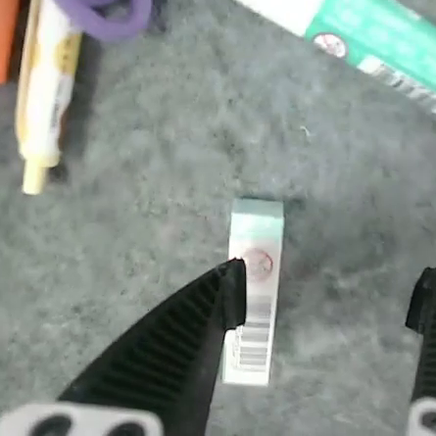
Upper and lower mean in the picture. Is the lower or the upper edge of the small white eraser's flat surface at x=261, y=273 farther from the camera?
the lower edge
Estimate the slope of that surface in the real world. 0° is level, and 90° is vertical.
5 degrees
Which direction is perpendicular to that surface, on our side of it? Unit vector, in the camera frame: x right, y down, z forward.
[-0.16, 0.32, -0.93]
